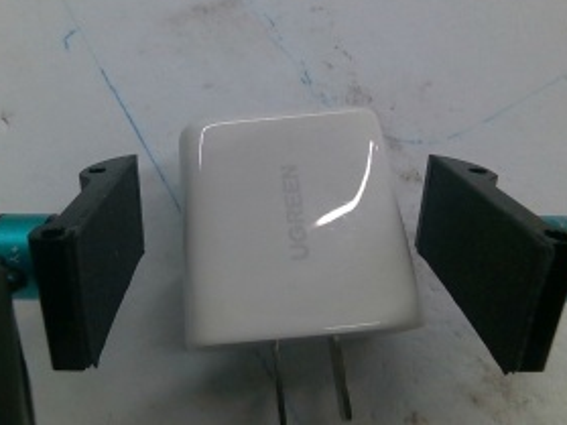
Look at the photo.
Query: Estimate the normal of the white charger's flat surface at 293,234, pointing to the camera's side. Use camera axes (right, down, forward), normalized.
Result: [0.06, -0.30, -0.95]
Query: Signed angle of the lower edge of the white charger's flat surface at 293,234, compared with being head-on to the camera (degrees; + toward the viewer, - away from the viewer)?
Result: 15
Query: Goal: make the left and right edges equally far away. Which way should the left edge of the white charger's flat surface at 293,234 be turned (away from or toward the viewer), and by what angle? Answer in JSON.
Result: {"turn": "away", "degrees": 5}
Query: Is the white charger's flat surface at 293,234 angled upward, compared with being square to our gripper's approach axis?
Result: Yes
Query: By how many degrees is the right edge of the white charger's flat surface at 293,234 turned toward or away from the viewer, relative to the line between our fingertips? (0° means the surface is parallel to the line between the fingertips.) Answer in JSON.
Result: {"direction": "toward", "degrees": 1}
